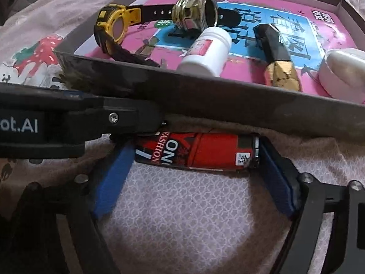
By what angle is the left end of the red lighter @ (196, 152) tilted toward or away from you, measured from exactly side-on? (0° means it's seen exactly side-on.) 7° away
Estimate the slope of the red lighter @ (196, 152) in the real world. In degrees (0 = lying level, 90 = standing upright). 2°
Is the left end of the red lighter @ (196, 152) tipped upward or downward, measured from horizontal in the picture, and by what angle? 3° up
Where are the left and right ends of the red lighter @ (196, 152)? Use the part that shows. (135, 147) and (258, 152)
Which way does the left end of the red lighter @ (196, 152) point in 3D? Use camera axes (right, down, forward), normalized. (-0.98, -0.05, 0.18)
